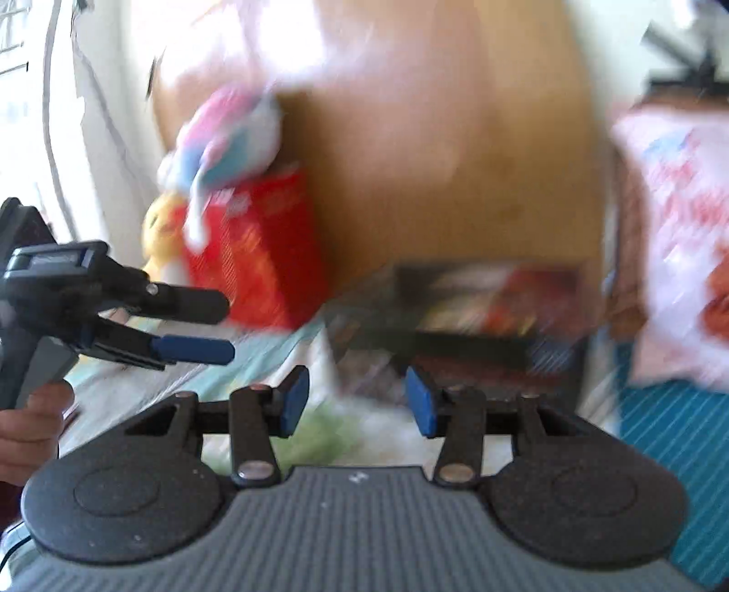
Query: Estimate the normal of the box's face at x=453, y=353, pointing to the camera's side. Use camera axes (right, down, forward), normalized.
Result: (-0.56, 0.34, -0.76)
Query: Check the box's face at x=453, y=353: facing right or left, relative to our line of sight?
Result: left
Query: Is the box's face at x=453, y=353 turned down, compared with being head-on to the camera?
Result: yes
